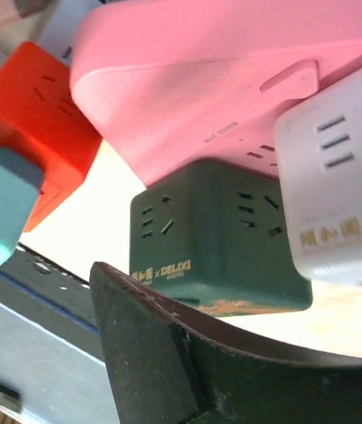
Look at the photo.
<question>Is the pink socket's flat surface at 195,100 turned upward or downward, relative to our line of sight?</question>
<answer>Downward</answer>
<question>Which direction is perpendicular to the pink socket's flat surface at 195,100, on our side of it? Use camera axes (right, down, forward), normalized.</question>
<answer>[-0.04, 0.91, -0.41]</answer>
